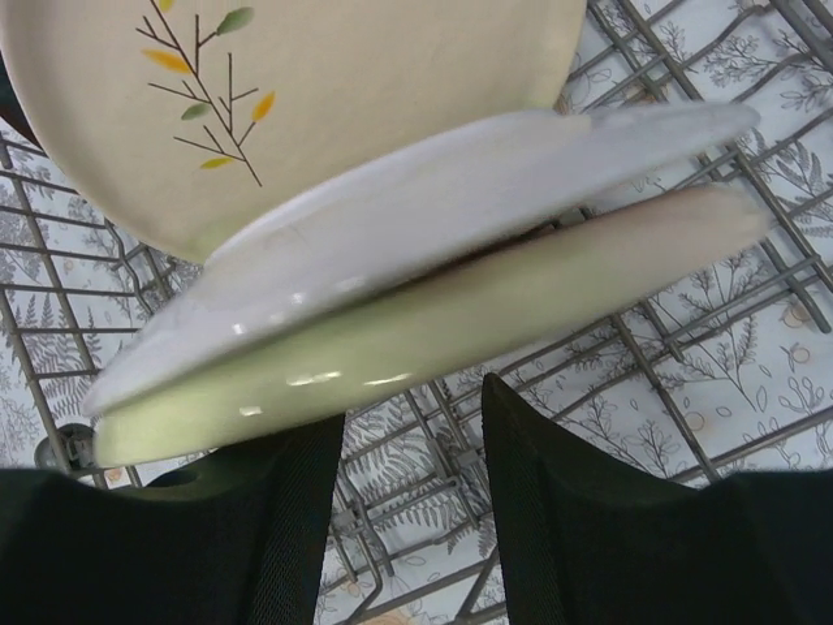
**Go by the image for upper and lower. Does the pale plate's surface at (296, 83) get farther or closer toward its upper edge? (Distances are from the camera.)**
Closer.

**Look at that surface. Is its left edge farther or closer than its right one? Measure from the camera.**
Closer.

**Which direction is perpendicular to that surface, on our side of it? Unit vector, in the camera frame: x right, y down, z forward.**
[0.32, 0.80, -0.51]

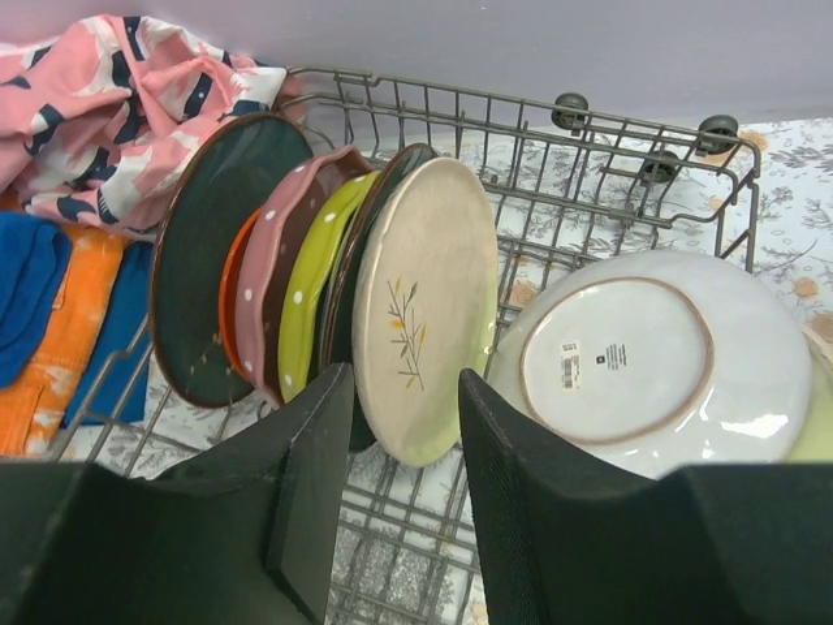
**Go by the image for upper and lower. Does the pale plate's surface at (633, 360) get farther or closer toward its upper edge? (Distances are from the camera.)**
Farther.

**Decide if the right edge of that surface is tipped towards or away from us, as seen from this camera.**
Towards.

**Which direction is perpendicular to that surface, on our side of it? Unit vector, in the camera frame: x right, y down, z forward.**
[-0.56, -0.50, -0.66]

